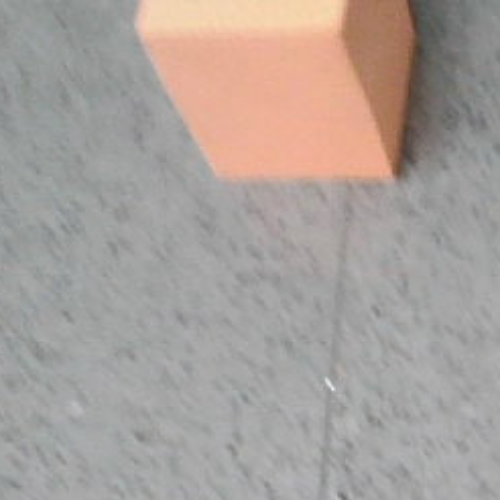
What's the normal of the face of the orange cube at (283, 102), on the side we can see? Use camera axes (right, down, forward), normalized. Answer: [-0.19, 0.82, -0.54]
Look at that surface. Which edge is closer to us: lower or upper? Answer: upper
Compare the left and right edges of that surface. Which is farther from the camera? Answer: left
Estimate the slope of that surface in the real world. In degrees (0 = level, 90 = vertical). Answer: 89°
